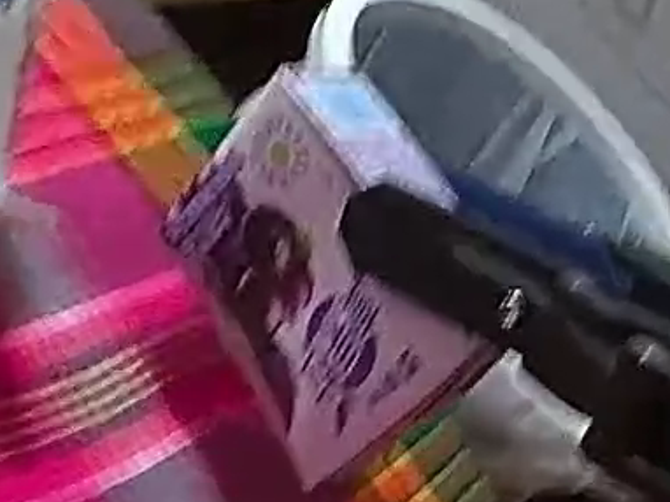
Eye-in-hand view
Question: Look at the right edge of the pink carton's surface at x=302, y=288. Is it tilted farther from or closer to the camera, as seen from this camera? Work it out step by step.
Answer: Normal (right, down, forward): x=-0.53, y=0.00, z=-0.85
Result: Closer to the camera

